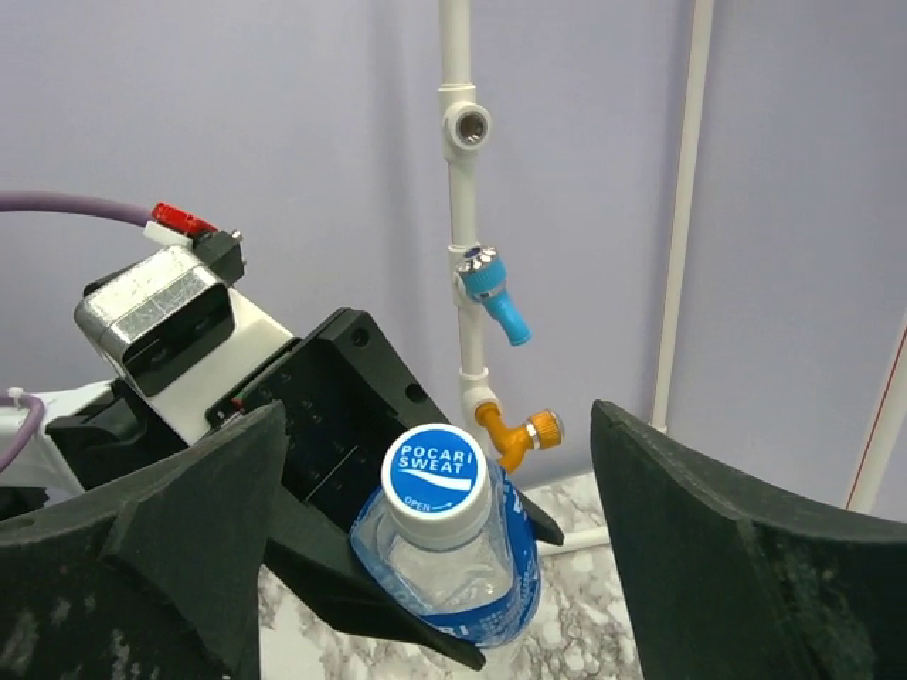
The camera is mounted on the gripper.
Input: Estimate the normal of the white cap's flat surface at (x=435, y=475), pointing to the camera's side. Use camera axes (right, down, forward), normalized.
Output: (-0.08, -0.53, -0.84)
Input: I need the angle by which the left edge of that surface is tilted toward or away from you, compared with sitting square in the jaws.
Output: 3 deg away
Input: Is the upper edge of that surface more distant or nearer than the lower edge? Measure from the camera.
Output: more distant
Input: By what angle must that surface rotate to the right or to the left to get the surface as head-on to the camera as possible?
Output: turn it 6 deg right
